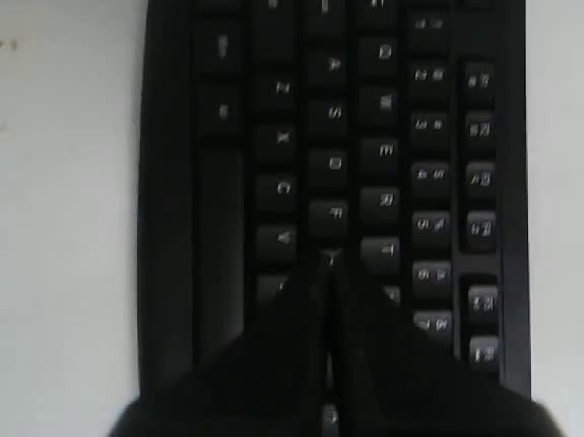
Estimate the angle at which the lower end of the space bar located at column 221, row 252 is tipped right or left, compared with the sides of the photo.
Left by 1°.
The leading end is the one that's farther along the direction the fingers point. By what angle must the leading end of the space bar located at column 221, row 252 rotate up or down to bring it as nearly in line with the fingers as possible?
Turn it down by 69°.
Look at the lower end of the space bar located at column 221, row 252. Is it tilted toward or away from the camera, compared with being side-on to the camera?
Away from the camera.
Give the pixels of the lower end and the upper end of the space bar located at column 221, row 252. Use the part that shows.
column 219, row 361 and column 222, row 150
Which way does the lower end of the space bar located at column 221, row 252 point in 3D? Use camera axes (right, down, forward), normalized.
(0.00, 1.00, 0.09)
